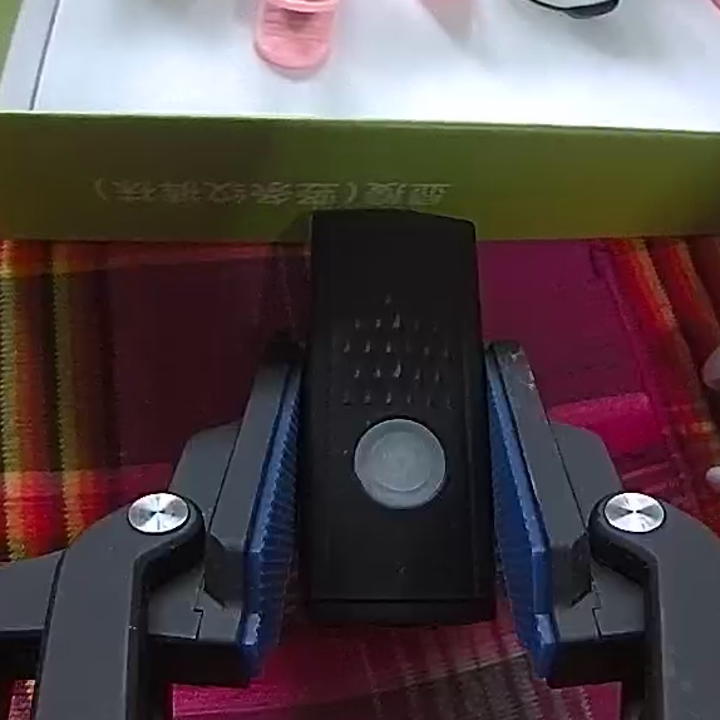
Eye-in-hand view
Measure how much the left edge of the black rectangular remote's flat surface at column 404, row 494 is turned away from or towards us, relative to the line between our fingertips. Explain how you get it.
Normal (right, down, forward): [0.07, -0.27, -0.96]
Line between the fingertips: [1.00, 0.01, -0.03]
Result: 5° towards

